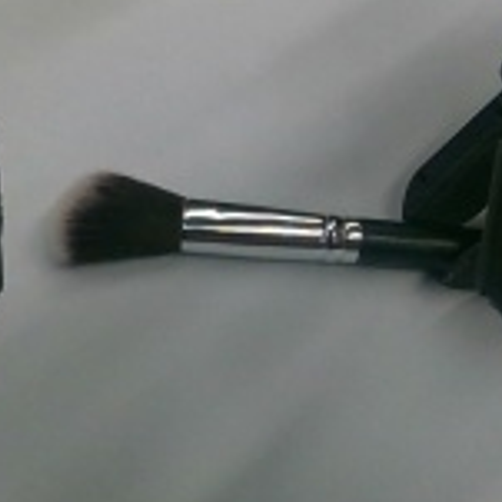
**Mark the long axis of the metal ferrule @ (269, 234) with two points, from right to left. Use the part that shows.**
(359, 242) and (182, 226)

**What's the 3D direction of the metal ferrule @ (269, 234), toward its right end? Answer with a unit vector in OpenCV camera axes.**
[0.99, 0.08, 0.08]

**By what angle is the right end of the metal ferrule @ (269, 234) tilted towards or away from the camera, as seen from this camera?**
Away from the camera by 6 degrees.

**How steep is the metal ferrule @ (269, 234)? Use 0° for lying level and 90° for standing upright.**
0 degrees.

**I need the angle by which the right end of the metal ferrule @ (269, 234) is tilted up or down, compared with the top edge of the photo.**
Down by 5 degrees.

